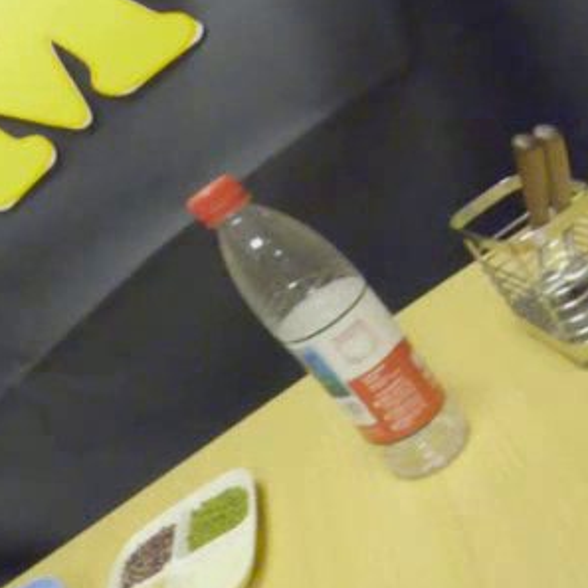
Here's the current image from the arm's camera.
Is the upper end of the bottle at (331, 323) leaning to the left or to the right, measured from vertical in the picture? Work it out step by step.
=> Ends: upper (205, 188); lower (439, 468)
Result: Left.
